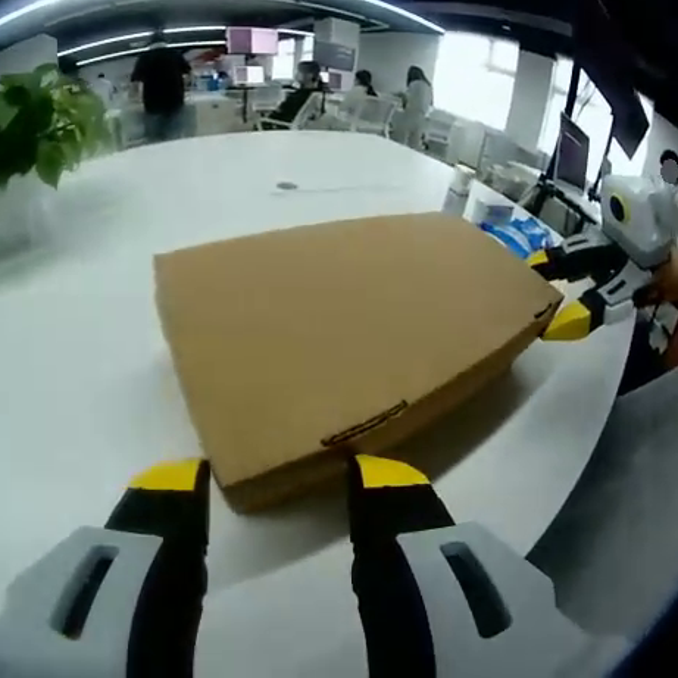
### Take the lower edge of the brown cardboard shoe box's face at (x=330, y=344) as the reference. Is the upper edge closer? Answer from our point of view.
nope

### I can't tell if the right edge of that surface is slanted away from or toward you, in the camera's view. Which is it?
away from me

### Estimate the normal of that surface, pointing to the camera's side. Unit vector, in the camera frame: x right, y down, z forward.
x=0.19, y=-0.66, z=-0.73

